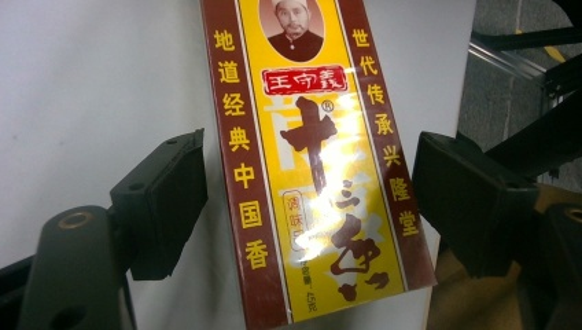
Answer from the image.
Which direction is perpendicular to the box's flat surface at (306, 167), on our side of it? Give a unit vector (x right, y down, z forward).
[0.22, -0.24, -0.95]

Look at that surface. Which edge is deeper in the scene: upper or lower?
upper

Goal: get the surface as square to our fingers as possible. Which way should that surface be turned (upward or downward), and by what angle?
turn it down by 32 deg

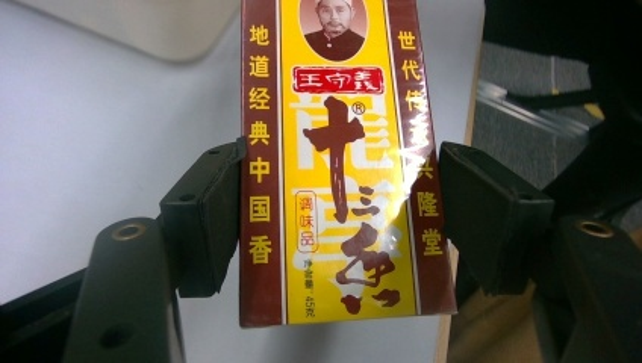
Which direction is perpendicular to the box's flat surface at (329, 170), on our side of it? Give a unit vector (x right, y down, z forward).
[0.11, -0.23, -0.97]

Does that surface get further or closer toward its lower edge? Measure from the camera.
closer

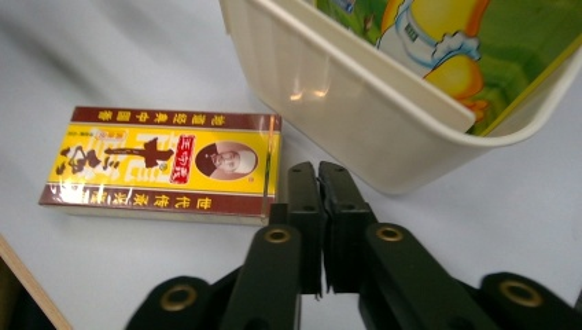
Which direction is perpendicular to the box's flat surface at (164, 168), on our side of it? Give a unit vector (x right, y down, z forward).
[0.00, -0.37, -0.93]

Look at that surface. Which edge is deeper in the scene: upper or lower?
upper

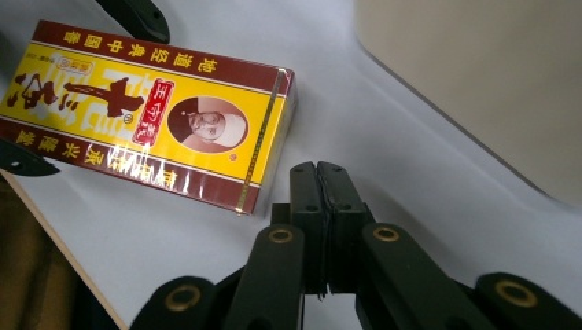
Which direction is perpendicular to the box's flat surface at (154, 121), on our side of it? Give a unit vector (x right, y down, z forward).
[-0.08, -0.19, -0.98]

